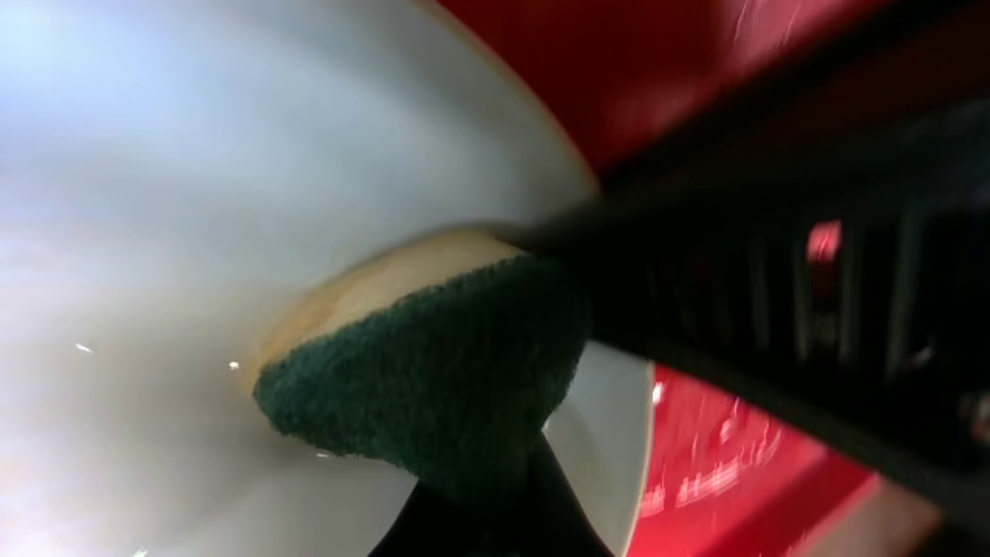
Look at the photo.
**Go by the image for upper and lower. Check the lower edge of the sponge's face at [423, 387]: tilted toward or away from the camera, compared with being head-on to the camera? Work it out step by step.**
Normal (right, down, forward): (0.04, 0.10, -0.99)
Result: away

